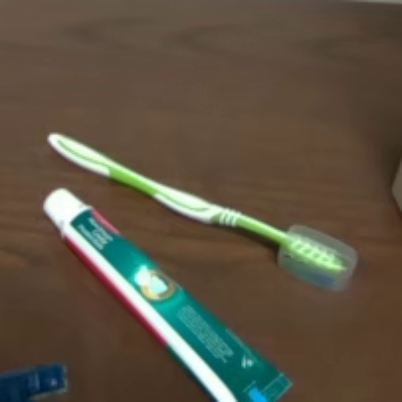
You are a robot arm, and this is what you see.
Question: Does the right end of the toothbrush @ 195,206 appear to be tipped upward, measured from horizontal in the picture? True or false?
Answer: False

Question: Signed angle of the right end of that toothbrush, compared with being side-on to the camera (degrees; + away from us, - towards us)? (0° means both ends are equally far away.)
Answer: -21

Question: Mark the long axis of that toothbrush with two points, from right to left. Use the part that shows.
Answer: 351,272 and 46,142

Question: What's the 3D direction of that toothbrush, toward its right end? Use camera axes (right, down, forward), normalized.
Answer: [0.87, 0.36, -0.34]

